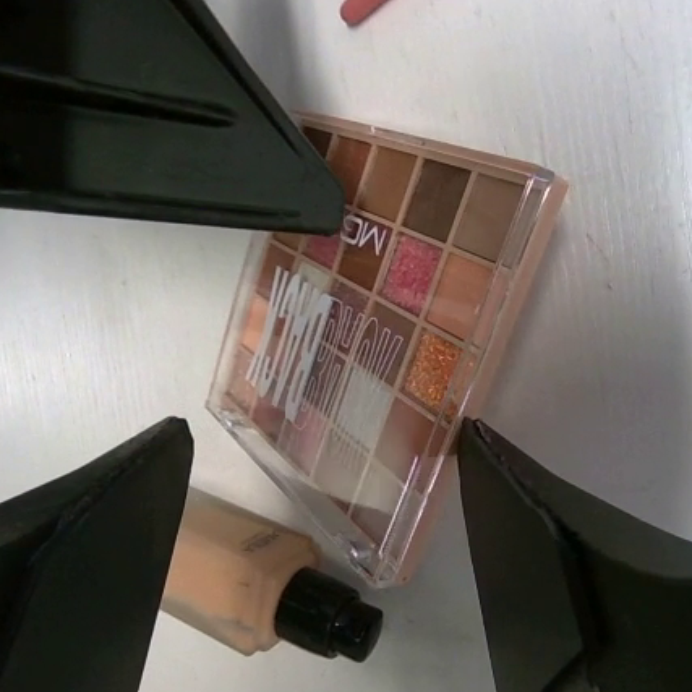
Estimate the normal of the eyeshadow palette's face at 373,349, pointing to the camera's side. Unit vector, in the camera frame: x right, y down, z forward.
(-0.71, -0.05, -0.70)

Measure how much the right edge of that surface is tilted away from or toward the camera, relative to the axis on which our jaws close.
Toward the camera by 45°.

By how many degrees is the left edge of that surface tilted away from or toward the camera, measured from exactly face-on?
Away from the camera by 43°.

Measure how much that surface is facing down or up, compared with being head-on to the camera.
Up by 4°.

